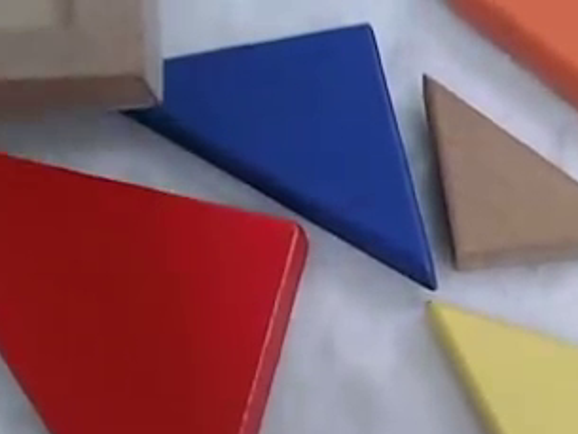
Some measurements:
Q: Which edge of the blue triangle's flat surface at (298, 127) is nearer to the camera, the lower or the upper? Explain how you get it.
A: Normal (right, down, forward): (-0.16, -0.31, -0.94)
Result: The lower edge
